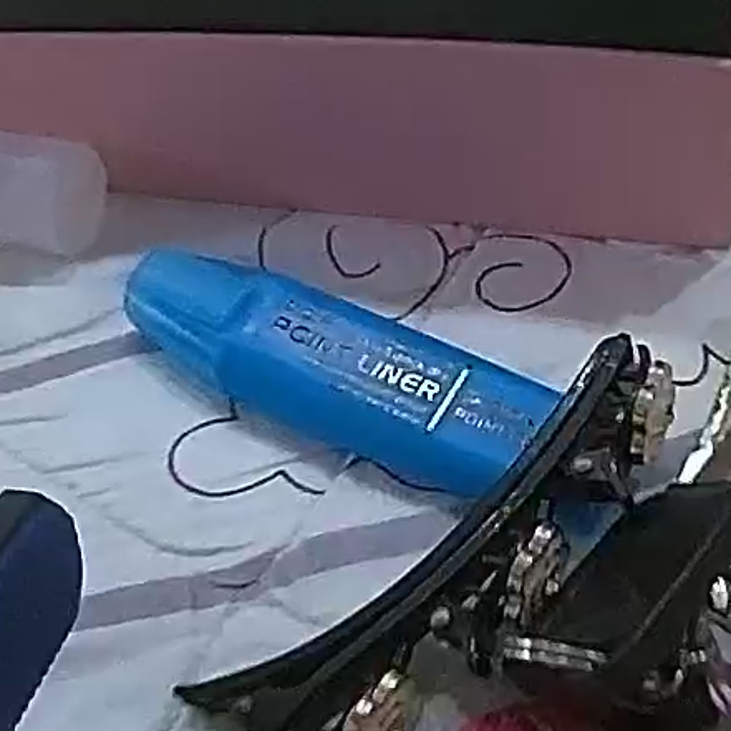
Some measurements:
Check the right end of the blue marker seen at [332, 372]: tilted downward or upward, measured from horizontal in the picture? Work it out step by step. Ends: right [536, 460]; left [130, 278]
Result: down
